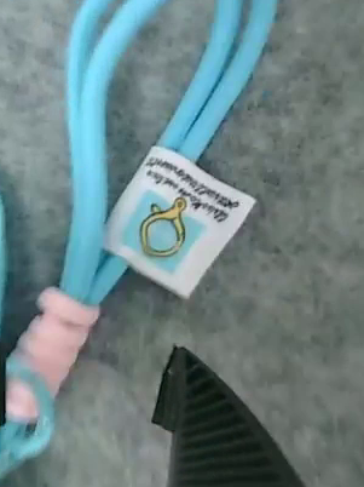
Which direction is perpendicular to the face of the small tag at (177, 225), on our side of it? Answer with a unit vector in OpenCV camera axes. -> [0.14, 0.07, -0.99]
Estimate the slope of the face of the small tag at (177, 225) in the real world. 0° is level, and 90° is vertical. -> 2°
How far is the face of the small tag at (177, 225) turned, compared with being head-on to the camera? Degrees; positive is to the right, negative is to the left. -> 8
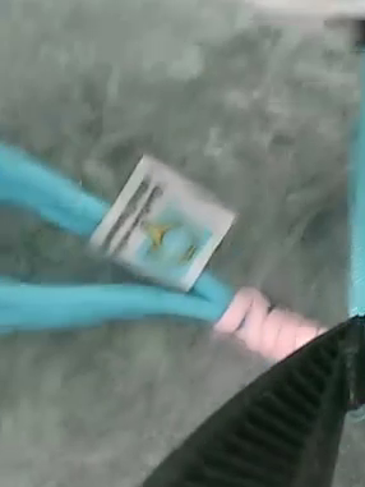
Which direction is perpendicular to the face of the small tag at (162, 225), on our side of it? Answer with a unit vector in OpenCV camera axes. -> [0.16, -0.10, -0.98]
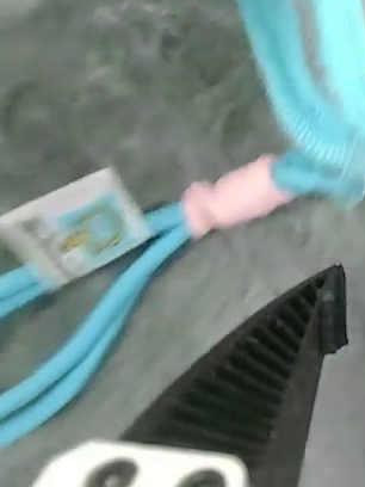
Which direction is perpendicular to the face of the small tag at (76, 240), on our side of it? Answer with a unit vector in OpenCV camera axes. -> [0.00, 0.29, -0.96]
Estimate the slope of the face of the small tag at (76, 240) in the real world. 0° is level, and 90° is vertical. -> 13°
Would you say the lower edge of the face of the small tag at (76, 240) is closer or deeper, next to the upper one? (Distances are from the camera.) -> deeper
